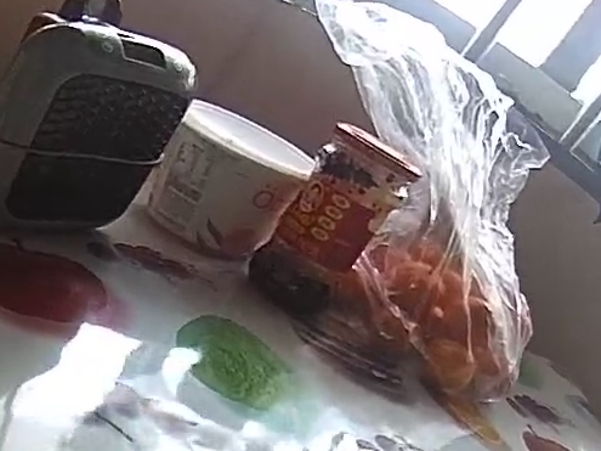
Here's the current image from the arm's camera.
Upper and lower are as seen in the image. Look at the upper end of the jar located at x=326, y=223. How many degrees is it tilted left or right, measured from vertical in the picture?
32 degrees right
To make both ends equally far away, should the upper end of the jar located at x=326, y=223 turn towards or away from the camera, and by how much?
Turn it 15 degrees away from the camera
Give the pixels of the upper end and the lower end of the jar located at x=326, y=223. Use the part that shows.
x=379, y=140 and x=274, y=307
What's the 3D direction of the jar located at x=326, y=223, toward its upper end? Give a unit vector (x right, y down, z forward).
[0.48, -0.83, -0.28]
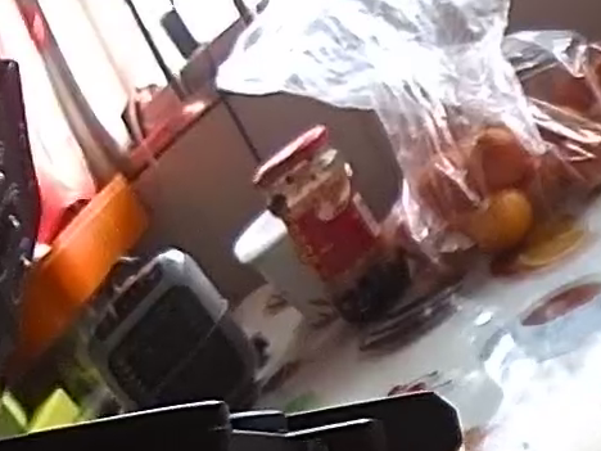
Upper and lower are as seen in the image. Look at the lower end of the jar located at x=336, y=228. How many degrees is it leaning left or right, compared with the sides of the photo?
31 degrees right
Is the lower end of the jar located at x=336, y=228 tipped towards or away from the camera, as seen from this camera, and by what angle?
12 degrees away
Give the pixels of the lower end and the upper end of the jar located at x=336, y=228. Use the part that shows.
x=388, y=310 and x=287, y=144
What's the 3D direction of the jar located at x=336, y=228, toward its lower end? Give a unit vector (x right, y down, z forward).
[0.56, 0.81, 0.18]
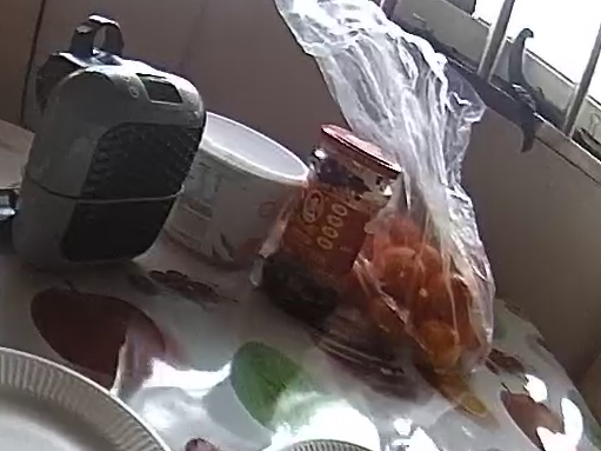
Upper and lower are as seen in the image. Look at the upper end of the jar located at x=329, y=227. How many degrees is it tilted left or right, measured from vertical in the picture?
25 degrees right
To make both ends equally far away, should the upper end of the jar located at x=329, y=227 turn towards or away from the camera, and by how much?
Turn it 15 degrees away from the camera
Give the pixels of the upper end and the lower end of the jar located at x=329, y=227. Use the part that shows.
x=367, y=141 and x=287, y=312
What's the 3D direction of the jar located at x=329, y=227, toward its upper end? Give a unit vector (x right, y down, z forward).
[0.44, -0.86, -0.26]
